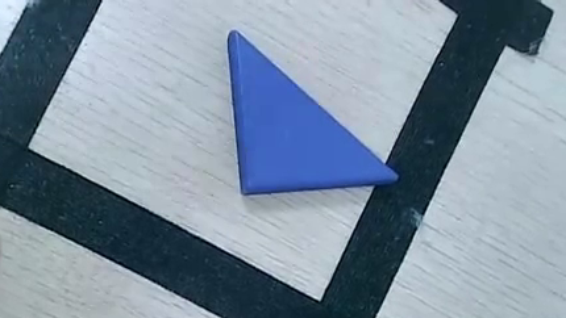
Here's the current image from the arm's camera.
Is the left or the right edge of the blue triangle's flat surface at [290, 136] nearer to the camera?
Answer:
The left edge
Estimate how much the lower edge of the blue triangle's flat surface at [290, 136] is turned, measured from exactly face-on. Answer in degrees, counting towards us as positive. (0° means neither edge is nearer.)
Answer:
16
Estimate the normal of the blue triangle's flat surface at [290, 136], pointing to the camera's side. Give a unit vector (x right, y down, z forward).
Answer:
x=0.24, y=-0.23, z=-0.94
